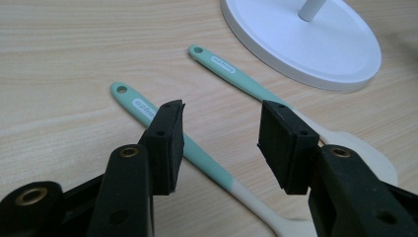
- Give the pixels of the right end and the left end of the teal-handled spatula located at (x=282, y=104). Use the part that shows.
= (x=404, y=176) and (x=188, y=49)
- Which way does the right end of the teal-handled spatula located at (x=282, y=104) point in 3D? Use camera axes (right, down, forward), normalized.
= x=0.86, y=0.50, z=0.02
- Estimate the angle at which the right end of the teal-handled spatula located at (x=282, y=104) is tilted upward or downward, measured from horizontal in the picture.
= 31° downward
